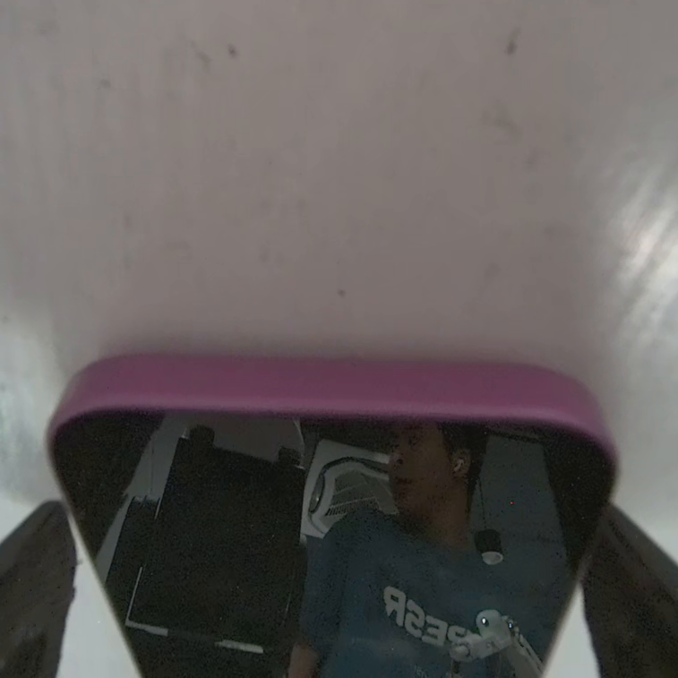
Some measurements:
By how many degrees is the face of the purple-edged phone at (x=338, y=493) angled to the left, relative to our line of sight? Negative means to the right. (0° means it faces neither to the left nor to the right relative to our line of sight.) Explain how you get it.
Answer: Normal (right, down, forward): [0.00, 0.53, -0.85]
Result: 1
